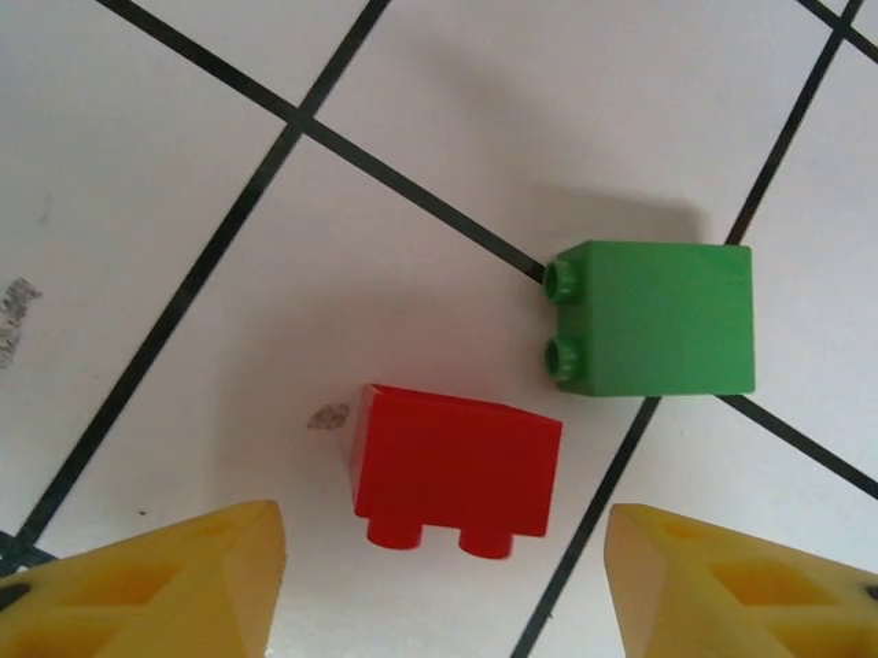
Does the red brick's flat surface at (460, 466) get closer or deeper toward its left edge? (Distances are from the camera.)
Closer.

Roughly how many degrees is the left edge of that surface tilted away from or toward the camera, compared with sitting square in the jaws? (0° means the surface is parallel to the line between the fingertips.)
10 deg toward.

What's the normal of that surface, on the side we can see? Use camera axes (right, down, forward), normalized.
(0.16, 0.00, -0.99)

